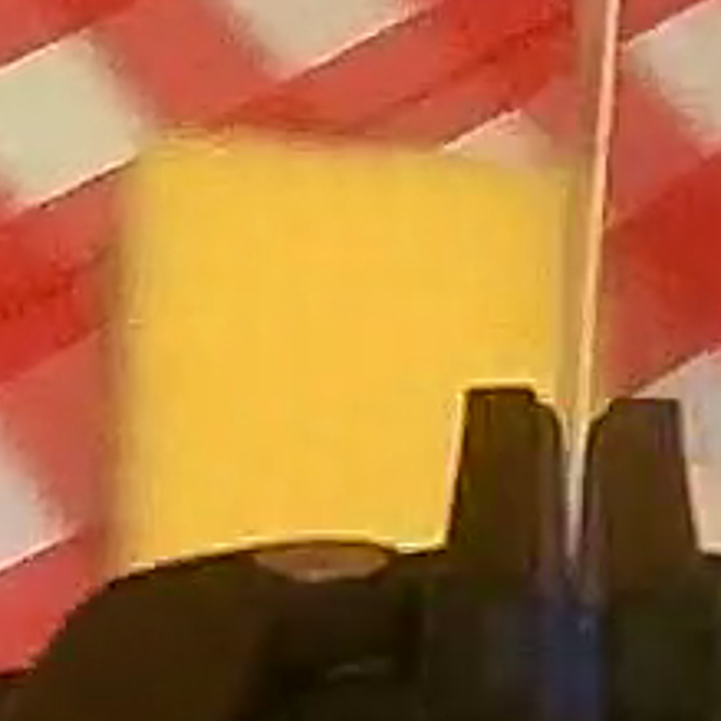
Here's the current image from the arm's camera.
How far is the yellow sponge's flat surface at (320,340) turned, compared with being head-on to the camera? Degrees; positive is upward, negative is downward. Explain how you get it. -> Normal (right, down, forward): (0.16, -0.53, -0.83)
Result: 33
